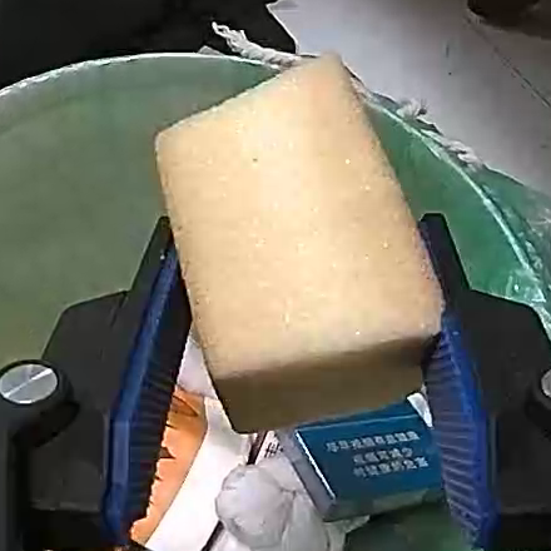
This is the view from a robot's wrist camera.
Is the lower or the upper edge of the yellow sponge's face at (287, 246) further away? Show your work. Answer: Normal (right, down, forward): [-0.18, -0.38, -0.90]
Result: the upper edge
